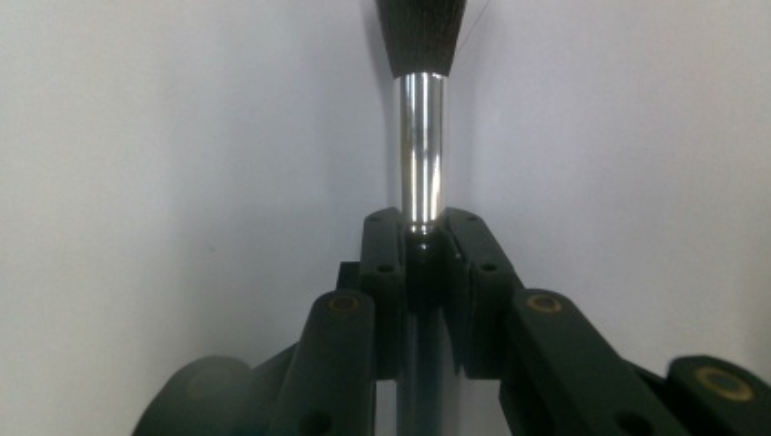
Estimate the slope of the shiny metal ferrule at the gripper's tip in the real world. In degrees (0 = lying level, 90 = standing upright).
10°
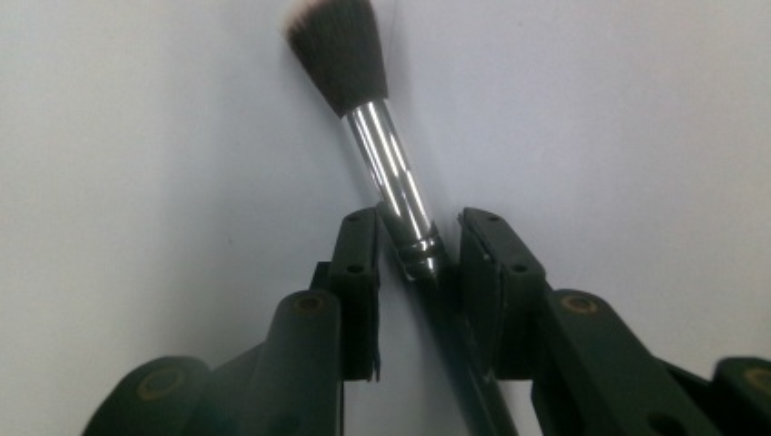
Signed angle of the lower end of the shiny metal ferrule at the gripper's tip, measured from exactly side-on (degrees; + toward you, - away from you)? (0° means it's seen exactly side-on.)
3
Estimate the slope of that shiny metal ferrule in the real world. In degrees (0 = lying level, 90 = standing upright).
1°
